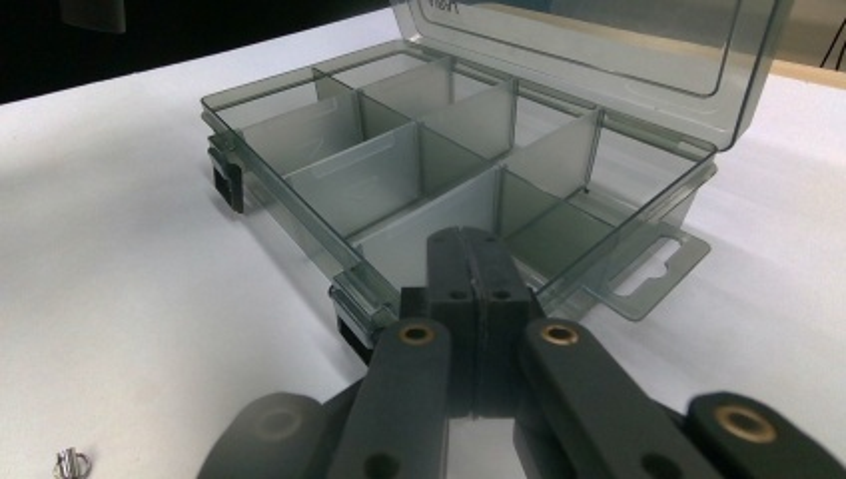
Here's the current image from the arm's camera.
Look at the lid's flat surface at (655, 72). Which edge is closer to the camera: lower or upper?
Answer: the upper edge
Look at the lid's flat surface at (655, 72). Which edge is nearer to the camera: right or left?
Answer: the right edge
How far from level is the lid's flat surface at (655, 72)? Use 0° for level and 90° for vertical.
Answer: 84 deg
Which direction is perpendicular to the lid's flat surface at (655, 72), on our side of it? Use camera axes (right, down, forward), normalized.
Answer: x=-0.78, y=0.52, z=-0.35
